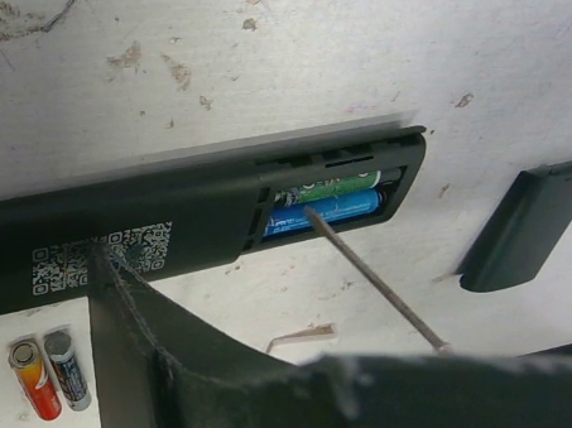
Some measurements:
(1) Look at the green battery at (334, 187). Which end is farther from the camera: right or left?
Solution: right
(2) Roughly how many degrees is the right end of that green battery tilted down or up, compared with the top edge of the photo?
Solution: up by 12 degrees
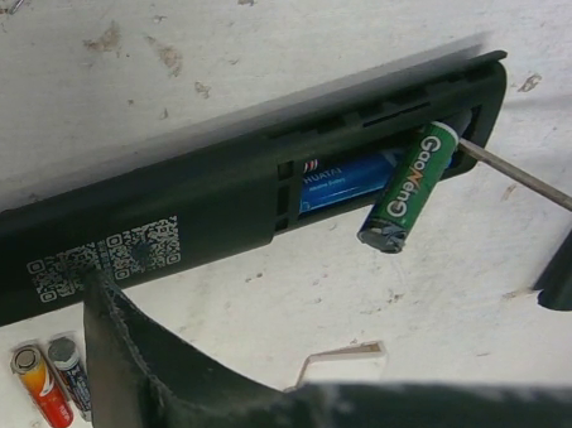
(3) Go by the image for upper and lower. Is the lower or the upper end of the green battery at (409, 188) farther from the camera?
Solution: upper
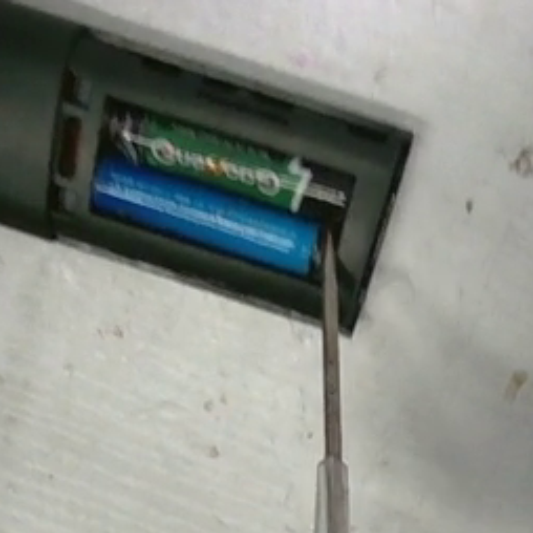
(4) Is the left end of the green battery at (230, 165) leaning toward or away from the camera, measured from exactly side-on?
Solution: away
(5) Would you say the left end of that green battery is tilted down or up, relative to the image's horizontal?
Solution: up
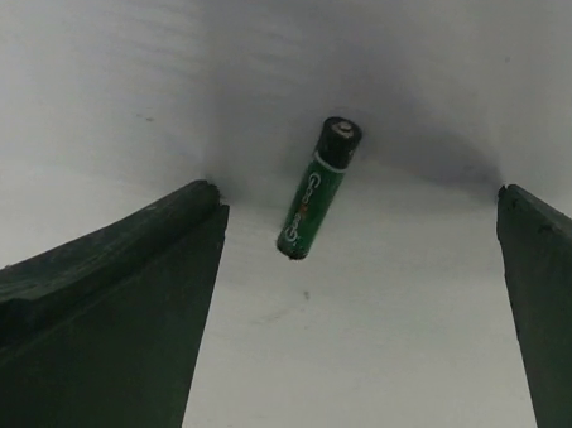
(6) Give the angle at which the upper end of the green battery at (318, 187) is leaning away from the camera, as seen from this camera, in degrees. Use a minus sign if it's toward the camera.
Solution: -32
